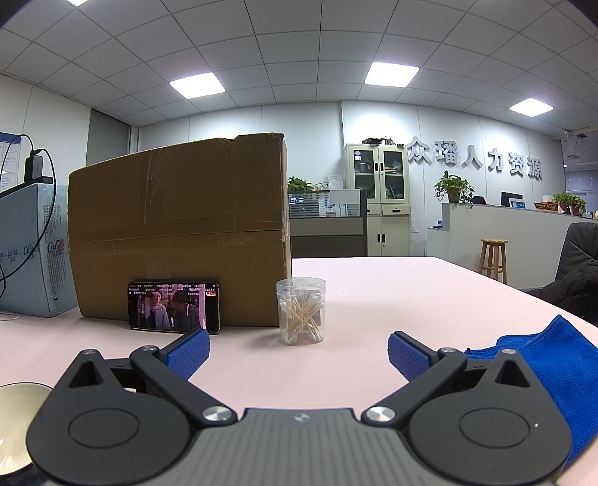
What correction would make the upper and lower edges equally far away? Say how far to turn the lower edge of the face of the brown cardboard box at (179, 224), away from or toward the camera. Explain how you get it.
Normal (right, down, forward): [-0.03, 0.08, -1.00]
Result: turn it toward the camera by 1 deg

